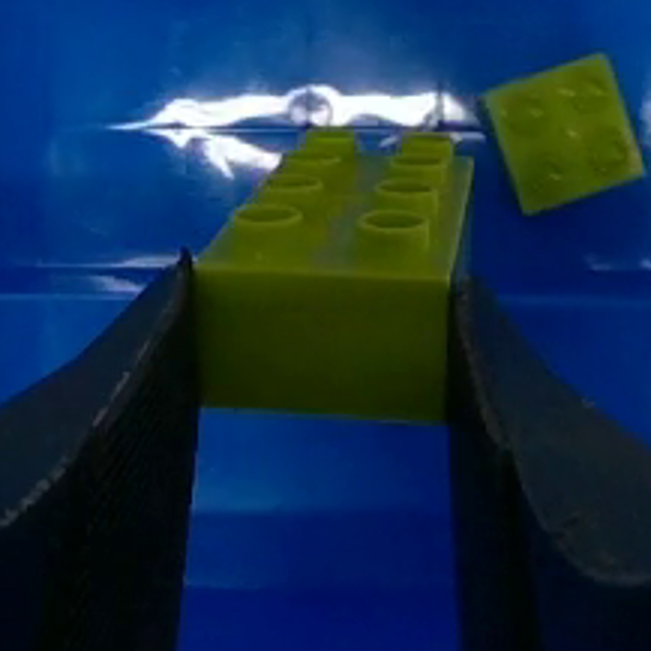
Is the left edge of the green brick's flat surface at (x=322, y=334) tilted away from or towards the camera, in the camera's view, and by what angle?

away from the camera by 6°

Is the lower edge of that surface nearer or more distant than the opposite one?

more distant

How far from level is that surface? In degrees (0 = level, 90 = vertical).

9°

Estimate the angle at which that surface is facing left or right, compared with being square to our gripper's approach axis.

left by 4°

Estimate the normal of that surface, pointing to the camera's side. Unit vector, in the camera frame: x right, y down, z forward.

x=-0.10, y=0.26, z=-0.96

